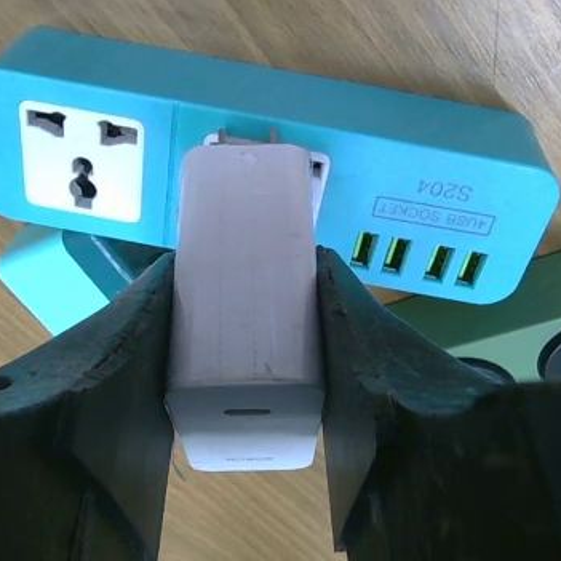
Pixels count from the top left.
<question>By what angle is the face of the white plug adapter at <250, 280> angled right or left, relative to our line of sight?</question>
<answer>2° left</answer>
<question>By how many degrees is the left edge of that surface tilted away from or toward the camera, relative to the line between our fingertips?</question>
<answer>0°</answer>
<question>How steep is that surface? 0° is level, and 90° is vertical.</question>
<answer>73°</answer>
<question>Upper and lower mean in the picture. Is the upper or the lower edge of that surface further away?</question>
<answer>Upper</answer>
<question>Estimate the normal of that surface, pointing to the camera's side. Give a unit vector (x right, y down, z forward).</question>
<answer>(0.00, -0.52, -0.86)</answer>
